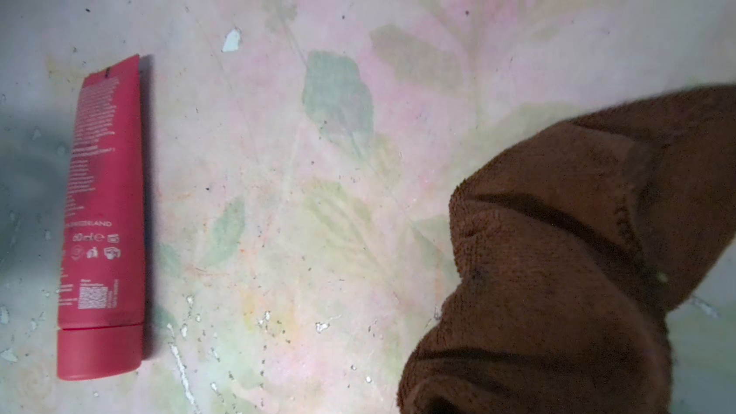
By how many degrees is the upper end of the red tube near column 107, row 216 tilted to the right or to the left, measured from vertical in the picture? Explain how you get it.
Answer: Ends: upper column 108, row 44; lower column 106, row 376
Result: 0 degrees
